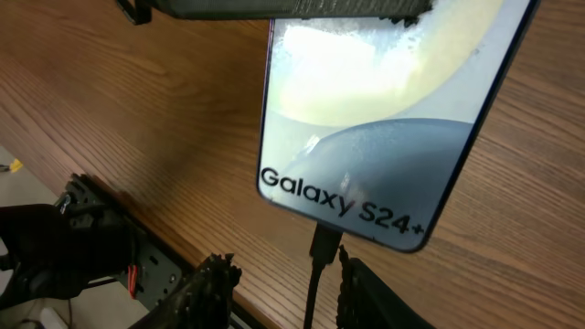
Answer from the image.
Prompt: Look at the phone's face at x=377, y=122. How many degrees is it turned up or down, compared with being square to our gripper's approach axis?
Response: 2 deg down

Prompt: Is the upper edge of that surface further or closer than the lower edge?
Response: Closer

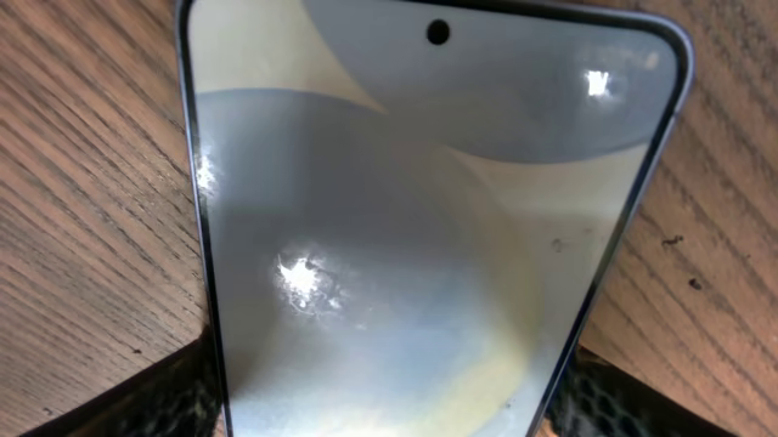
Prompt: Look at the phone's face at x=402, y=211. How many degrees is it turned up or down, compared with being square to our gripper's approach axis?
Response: 1 deg down

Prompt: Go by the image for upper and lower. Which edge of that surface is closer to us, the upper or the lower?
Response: The upper edge

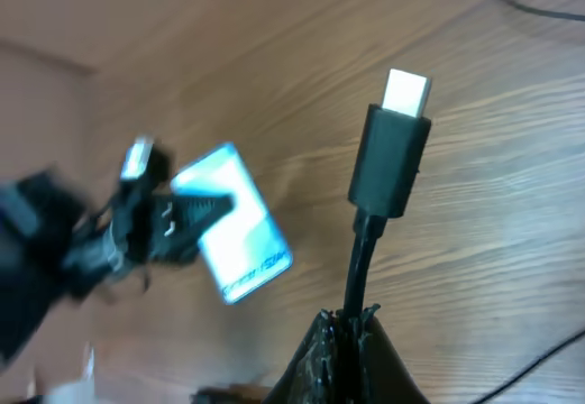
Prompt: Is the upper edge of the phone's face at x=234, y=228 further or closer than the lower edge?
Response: Further

